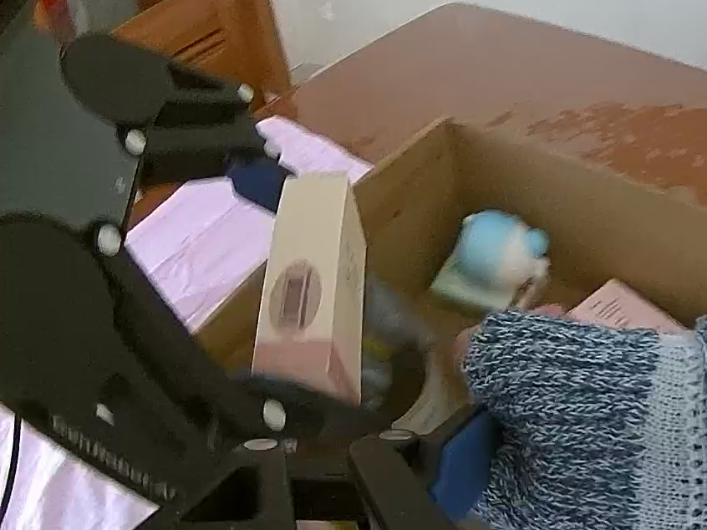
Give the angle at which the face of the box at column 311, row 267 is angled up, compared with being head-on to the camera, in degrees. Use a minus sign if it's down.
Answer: 39
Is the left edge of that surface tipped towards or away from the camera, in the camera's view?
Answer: Away.
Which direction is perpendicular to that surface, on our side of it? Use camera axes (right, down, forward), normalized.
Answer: x=-0.18, y=-0.61, z=-0.77
